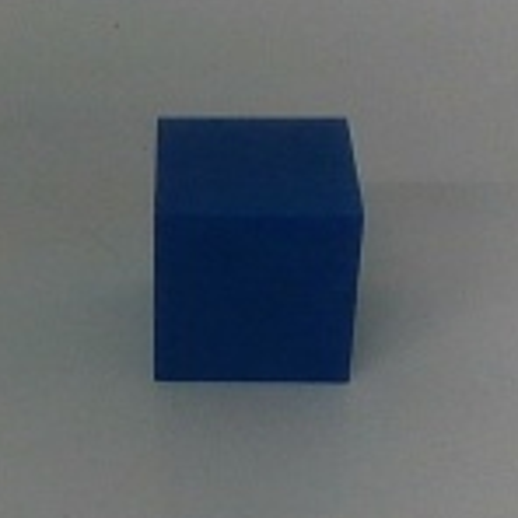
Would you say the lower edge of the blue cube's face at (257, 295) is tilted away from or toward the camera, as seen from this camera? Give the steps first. Normal (right, down, forward): [0.03, 0.56, -0.83]
Result: Away from the camera
